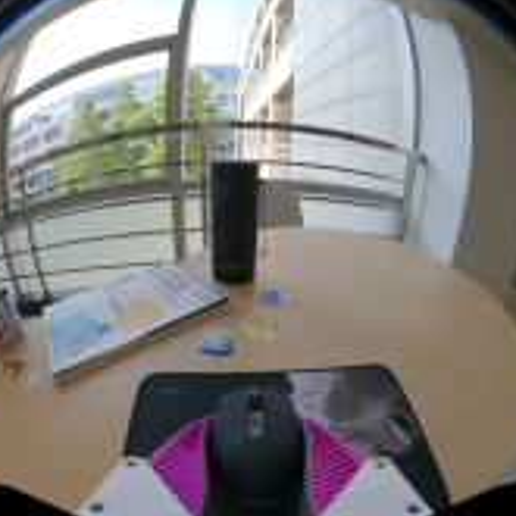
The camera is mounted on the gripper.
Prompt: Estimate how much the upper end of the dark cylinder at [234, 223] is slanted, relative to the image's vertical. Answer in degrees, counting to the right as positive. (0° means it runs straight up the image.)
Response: 0

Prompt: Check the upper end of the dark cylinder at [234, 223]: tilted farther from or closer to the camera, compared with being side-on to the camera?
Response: closer to the camera

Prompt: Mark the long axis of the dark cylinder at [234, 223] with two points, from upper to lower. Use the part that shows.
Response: [234, 163] and [234, 283]

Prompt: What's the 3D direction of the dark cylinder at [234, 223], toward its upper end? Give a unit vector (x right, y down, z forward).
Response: x=0.03, y=-0.93, z=-0.37

